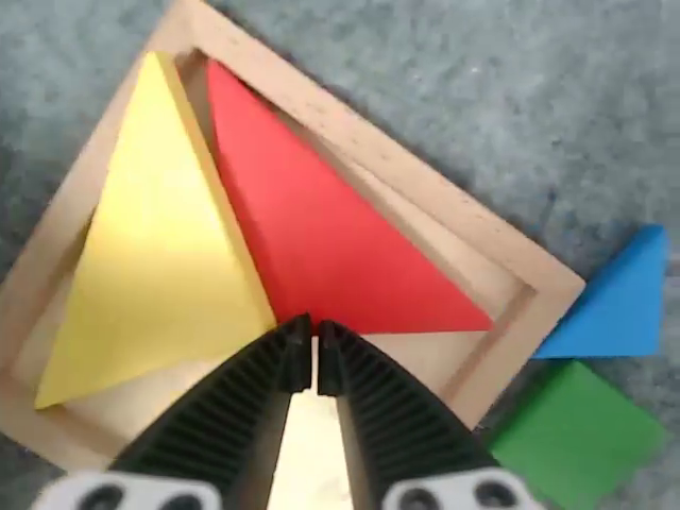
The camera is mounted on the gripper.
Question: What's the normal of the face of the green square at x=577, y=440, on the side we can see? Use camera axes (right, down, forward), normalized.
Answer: [-0.01, 0.18, -0.98]

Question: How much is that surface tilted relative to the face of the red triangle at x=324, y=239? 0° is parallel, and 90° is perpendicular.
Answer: 3 degrees

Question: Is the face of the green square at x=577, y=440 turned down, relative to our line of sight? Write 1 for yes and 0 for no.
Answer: 1

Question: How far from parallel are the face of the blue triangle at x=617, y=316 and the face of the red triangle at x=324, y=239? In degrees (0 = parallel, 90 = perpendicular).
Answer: 5 degrees

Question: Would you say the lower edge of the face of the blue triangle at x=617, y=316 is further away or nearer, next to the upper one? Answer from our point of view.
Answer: further away

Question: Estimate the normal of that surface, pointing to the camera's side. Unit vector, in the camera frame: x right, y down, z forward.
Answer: [0.01, 0.15, -0.99]

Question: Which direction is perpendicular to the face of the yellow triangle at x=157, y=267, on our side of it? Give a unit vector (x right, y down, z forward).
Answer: [-0.02, 0.20, -0.98]

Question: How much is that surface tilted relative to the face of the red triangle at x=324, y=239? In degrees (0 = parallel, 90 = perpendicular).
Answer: 2 degrees

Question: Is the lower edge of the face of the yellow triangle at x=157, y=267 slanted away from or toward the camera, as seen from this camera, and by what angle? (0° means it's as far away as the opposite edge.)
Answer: 14 degrees away

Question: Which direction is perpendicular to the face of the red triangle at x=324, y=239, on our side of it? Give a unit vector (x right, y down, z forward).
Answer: [-0.05, 0.21, -0.98]

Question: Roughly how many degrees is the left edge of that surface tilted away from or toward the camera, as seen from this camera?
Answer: 5 degrees away

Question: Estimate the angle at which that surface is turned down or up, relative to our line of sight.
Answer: 10 degrees down

